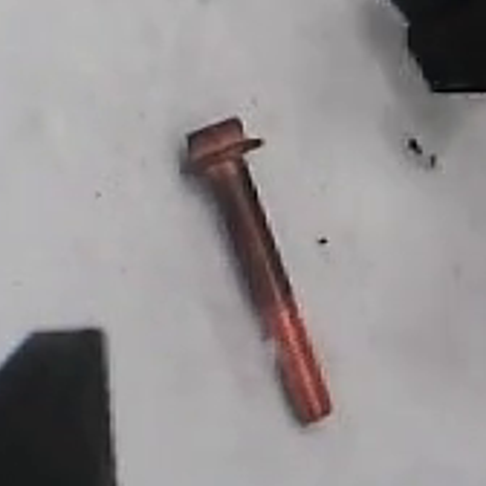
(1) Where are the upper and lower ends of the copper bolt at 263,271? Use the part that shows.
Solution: 209,126 and 319,421
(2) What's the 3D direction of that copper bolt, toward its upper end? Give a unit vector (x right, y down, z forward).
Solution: x=-0.35, y=-0.93, z=0.02
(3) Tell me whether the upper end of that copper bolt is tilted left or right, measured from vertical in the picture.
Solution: left
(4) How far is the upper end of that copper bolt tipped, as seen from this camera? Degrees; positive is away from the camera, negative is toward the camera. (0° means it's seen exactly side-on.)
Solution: 0
